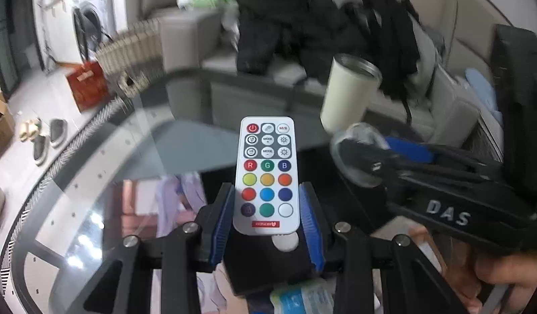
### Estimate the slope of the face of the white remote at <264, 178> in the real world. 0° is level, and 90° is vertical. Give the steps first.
Normal (right, down, forward): x=-0.03, y=-0.44, z=-0.90
Up: x=0.11, y=-0.69, z=-0.71
Result: 20°.

